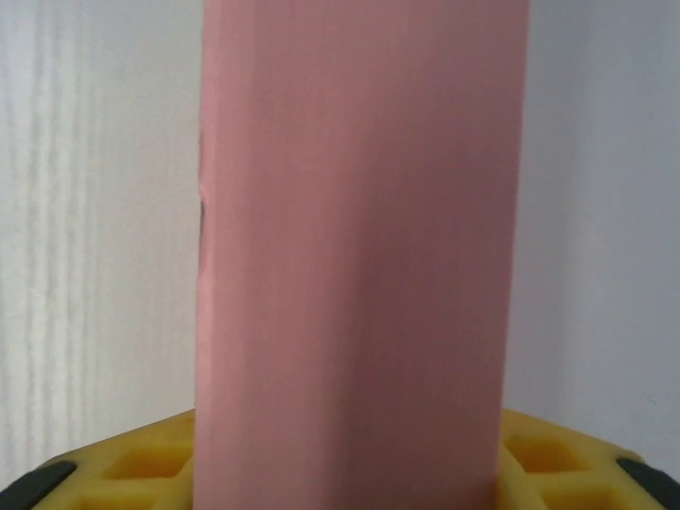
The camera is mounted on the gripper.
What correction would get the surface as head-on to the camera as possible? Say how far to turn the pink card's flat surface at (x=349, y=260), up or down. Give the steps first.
Normal (right, down, forward): x=0.12, y=0.06, z=-0.99
Result: turn it 5 deg up
